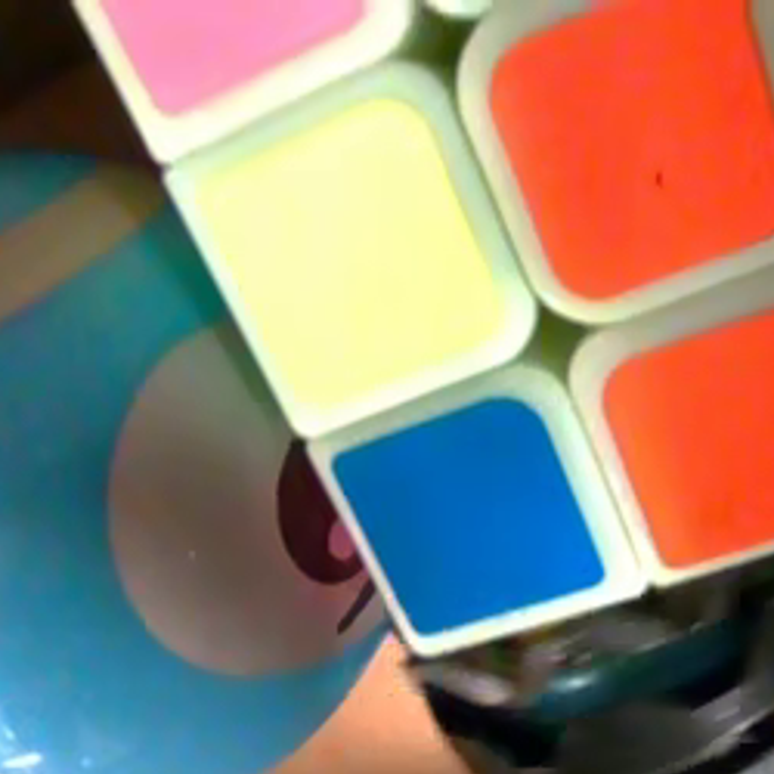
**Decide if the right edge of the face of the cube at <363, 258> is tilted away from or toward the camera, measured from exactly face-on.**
Toward.

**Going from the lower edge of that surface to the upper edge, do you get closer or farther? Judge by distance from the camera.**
Closer.

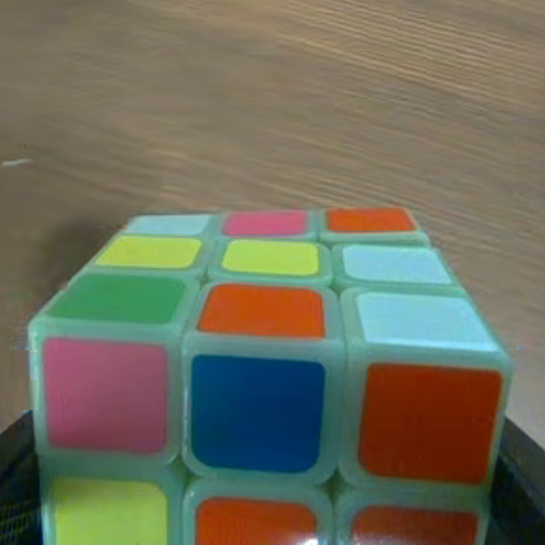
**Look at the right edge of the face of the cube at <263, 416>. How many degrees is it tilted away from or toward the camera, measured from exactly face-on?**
Toward by 3°.

